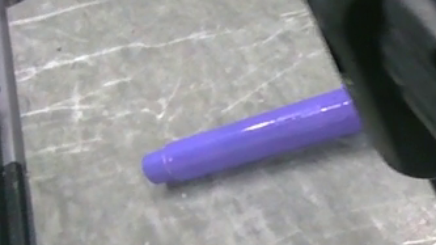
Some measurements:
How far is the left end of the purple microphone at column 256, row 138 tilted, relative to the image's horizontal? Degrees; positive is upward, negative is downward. -17
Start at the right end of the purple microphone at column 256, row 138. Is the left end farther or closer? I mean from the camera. farther
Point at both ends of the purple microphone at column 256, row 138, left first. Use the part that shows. column 144, row 173 and column 355, row 108
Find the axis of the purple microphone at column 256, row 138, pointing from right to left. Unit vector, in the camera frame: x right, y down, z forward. x=-0.84, y=0.31, z=0.44
